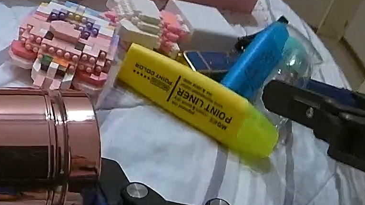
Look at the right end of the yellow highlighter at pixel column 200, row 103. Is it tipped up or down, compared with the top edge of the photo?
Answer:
down
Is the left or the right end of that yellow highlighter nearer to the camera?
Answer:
left
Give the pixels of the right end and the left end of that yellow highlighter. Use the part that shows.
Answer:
column 270, row 153 and column 124, row 57
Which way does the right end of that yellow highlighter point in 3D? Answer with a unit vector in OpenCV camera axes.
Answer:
(0.84, 0.51, 0.17)
